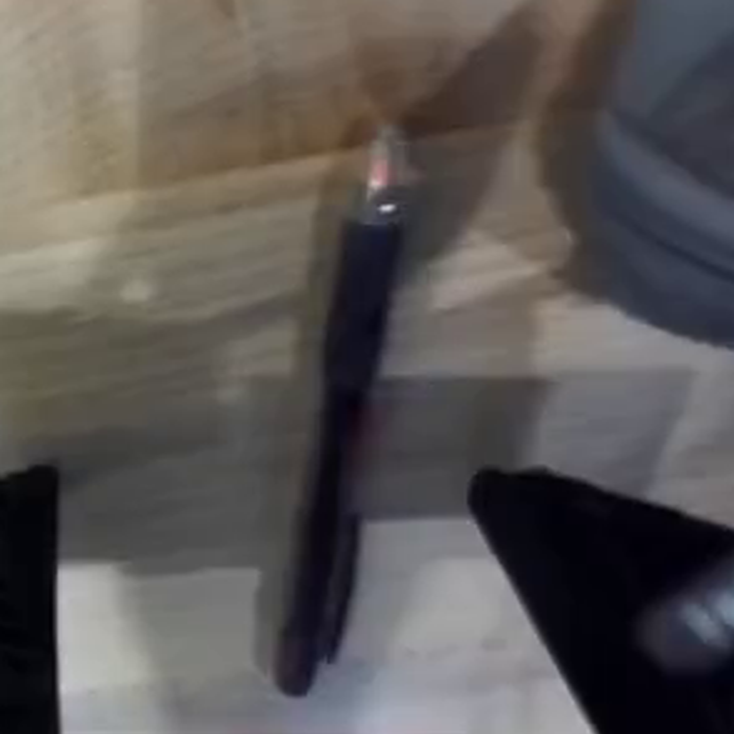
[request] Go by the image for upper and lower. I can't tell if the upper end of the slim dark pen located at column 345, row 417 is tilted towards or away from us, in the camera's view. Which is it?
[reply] Towards.
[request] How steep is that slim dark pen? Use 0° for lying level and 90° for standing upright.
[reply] 1 degree.
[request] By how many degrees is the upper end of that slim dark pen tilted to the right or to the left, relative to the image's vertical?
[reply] Right by 8 degrees.
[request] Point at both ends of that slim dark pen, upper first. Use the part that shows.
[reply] column 387, row 128 and column 305, row 698
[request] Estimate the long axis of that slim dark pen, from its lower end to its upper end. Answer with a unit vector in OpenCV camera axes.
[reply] (0.12, -0.87, -0.48)
